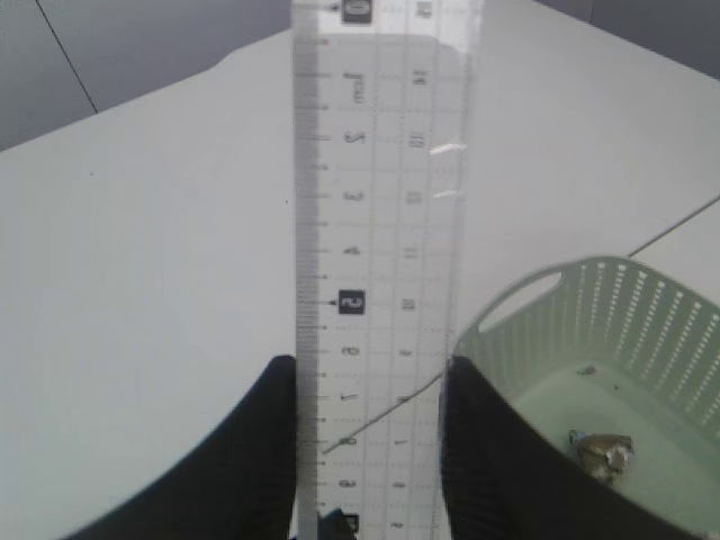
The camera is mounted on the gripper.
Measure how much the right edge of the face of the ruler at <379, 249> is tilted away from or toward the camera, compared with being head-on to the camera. Away by 2°.
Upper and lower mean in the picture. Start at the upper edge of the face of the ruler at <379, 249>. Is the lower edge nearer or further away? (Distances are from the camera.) Further away.
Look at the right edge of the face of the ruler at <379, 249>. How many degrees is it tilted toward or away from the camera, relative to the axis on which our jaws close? 0°.
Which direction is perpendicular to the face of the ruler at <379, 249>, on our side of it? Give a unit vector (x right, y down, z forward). x=0.00, y=0.27, z=-0.96
